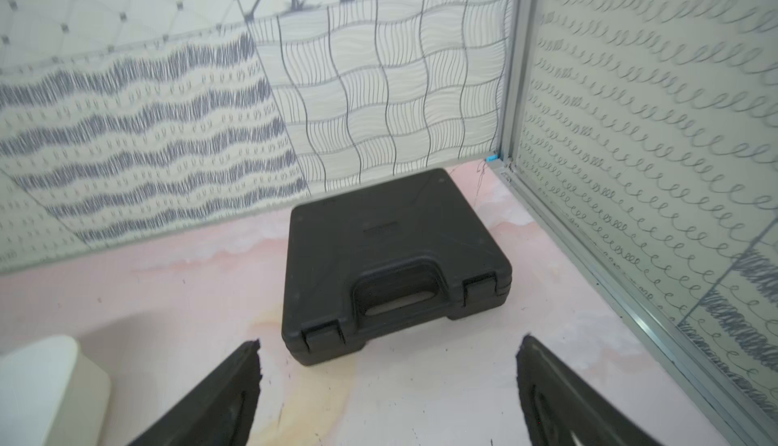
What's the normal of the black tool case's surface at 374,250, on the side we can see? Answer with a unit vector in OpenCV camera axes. x=-0.13, y=-0.71, z=-0.70
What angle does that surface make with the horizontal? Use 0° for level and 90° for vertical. 1 deg
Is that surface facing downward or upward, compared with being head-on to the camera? up
